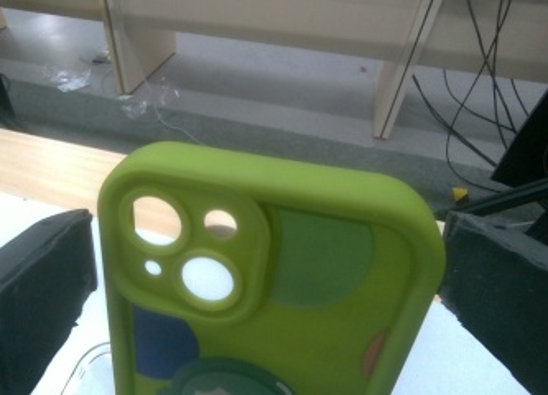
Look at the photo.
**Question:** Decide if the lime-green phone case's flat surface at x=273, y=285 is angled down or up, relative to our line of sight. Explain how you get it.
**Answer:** Normal (right, down, forward): [-0.09, 0.42, -0.90]
Result: Down

